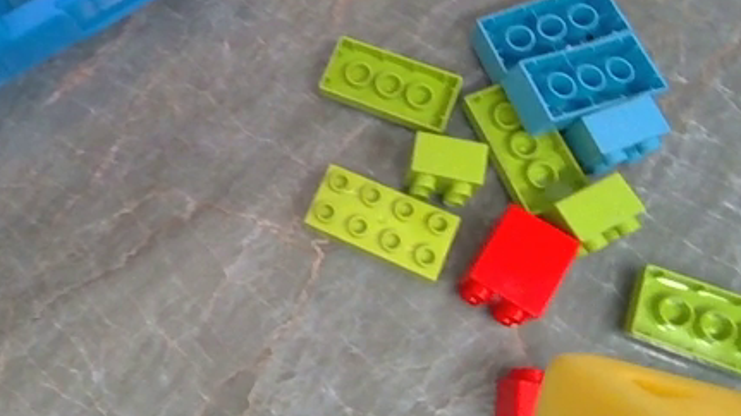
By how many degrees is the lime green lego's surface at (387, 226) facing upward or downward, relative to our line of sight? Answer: Up by 11 deg
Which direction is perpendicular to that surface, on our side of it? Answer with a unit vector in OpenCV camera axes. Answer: (0.08, -0.22, -0.97)
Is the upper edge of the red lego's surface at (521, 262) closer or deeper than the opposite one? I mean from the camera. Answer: Deeper
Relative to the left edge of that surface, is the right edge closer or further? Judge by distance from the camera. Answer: Further
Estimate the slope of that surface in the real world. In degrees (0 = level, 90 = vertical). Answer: 1 deg
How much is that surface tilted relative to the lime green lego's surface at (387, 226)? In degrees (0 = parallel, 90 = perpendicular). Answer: 1 deg
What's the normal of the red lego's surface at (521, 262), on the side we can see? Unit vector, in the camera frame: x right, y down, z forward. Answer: (0.08, -0.23, -0.97)
